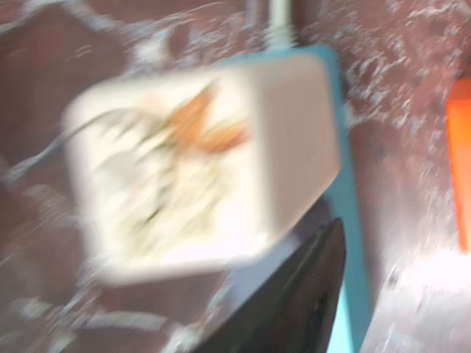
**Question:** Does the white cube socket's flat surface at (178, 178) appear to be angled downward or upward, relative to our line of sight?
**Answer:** down

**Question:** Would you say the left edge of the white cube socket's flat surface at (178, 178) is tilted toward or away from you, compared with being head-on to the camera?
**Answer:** away

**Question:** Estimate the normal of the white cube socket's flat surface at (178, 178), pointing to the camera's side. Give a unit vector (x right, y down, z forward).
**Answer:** x=-0.53, y=0.31, z=-0.79

